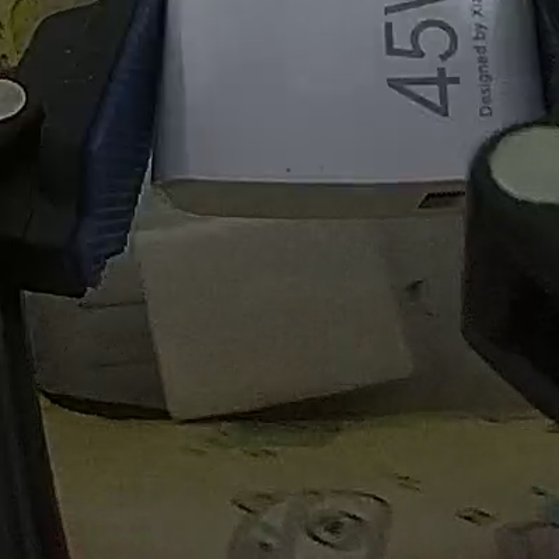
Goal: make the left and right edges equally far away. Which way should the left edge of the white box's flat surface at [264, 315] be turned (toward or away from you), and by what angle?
turn it 2° toward me
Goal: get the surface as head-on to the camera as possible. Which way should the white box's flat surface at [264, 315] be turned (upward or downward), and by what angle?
turn it 2° downward
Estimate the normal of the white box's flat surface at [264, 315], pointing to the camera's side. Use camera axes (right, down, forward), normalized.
(-0.03, -0.07, -1.00)
